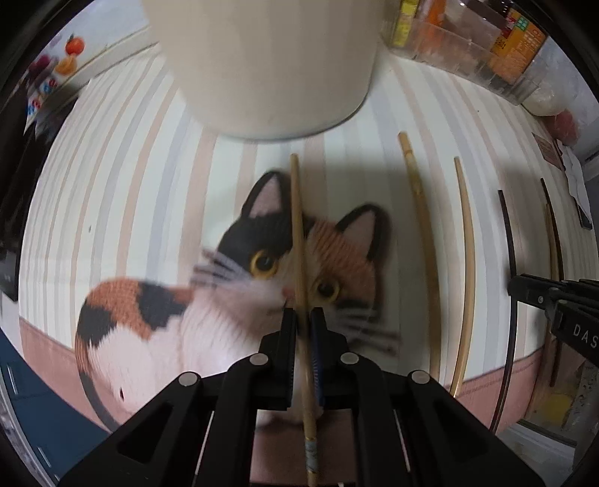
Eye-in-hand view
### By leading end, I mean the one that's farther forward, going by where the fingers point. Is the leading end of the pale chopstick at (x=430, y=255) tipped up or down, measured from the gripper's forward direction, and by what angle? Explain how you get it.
Ends: upper (x=400, y=132); lower (x=433, y=381)
Axis, lower to upper (right, down, forward): [-0.05, -0.97, 0.23]
Fingers: [0.00, -0.22, 0.98]
Result: Up by 64 degrees.

